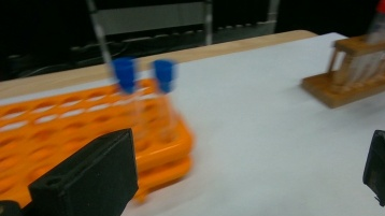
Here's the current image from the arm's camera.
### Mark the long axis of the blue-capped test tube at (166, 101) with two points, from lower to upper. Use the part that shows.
(169, 141) and (162, 59)

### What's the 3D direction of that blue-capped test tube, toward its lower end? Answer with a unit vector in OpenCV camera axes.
[-0.01, 0.77, 0.64]

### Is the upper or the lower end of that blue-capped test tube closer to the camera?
the upper end

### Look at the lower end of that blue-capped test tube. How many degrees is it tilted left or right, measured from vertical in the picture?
right by 5°

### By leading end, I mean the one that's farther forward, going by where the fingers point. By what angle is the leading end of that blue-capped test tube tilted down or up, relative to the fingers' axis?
down by 63°

